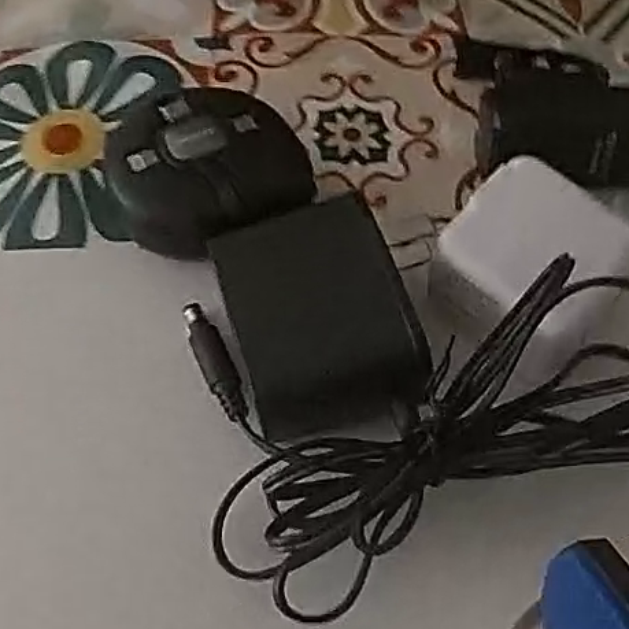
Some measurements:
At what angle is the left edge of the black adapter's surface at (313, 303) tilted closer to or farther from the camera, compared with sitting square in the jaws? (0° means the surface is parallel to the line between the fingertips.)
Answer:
Farther by 11 deg.
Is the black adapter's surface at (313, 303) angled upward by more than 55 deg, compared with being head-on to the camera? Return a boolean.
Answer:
False
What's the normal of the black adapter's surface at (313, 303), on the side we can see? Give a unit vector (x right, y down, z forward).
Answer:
x=-0.06, y=-0.49, z=-0.87
